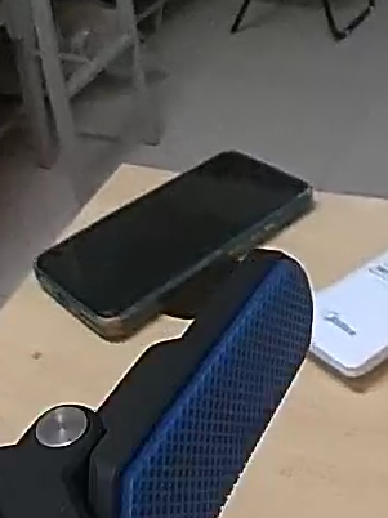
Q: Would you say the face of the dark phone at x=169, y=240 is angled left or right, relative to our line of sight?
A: Left
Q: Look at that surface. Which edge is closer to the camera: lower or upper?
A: The lower edge
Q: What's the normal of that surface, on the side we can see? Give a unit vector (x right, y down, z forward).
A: (-0.13, -0.80, -0.59)
